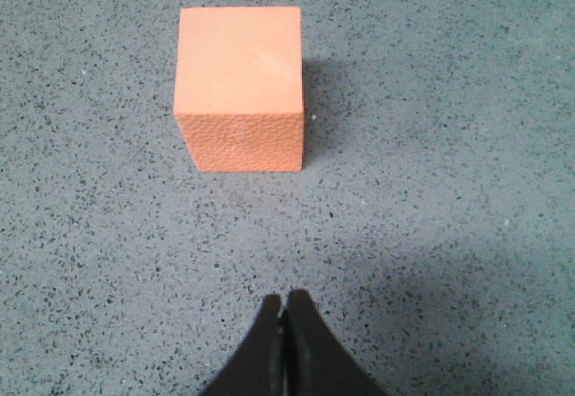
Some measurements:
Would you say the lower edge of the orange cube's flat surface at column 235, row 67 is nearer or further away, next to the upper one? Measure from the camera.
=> Nearer
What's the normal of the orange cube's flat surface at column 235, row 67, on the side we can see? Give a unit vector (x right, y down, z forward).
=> x=0.01, y=-0.40, z=-0.92
